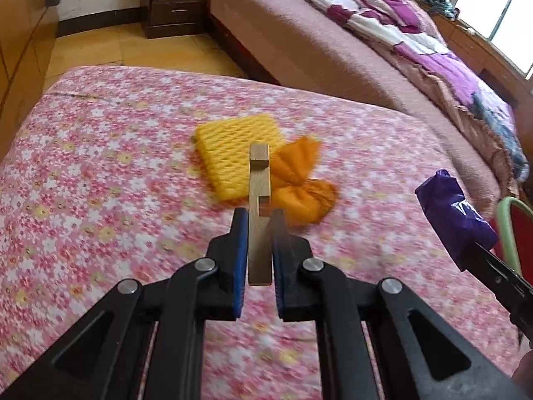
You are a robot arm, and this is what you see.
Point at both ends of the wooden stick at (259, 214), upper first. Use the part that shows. (258, 143) and (260, 285)
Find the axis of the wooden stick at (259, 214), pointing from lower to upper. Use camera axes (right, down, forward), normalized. x=-0.03, y=-0.89, z=0.45
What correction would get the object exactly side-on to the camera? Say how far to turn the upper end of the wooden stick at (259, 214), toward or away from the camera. turn it toward the camera by 26°
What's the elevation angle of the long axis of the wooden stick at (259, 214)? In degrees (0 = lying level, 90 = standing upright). 4°
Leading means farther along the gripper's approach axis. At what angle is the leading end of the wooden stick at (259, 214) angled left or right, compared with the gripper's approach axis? left by 2°
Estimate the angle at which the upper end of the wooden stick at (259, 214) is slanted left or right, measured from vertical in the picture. left by 1°
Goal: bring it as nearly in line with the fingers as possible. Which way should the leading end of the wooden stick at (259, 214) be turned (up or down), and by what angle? turn it down by 37°
